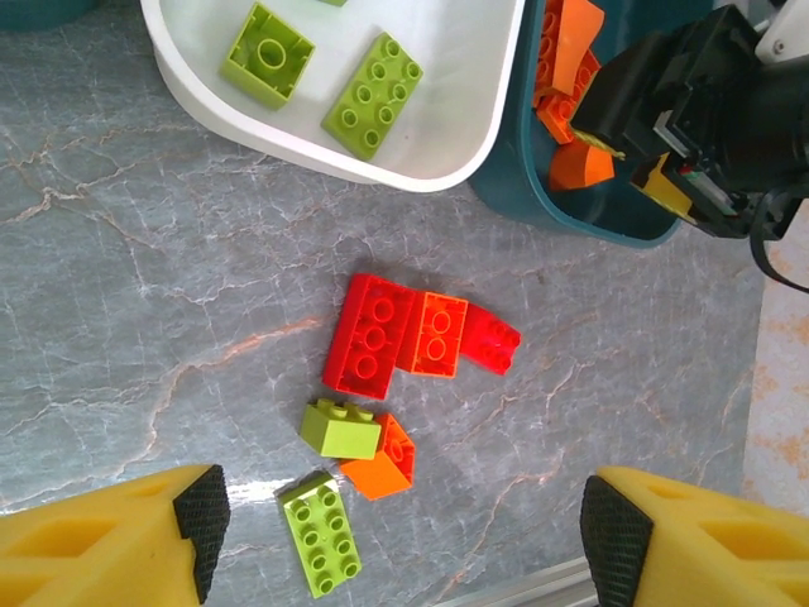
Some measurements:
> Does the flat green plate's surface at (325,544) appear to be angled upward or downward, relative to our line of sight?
Down
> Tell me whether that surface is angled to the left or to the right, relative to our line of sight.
Right
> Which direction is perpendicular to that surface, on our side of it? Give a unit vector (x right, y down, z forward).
x=0.52, y=0.08, z=-0.85
